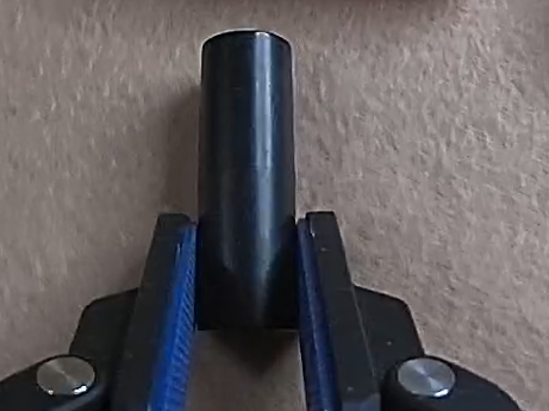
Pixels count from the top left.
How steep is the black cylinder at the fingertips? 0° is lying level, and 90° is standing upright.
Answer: 0 deg
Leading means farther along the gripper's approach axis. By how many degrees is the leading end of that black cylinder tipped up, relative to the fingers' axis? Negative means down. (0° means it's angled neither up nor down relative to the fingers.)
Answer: 50
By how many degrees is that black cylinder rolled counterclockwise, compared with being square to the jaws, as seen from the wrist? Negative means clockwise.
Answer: 1
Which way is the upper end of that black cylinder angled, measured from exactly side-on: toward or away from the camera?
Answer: away from the camera
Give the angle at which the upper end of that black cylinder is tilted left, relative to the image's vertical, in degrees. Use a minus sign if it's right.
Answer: 0
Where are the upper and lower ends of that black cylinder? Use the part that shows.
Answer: x=245, y=31 and x=247, y=330
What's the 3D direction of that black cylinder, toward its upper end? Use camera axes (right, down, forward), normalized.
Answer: (-0.02, -0.98, 0.22)
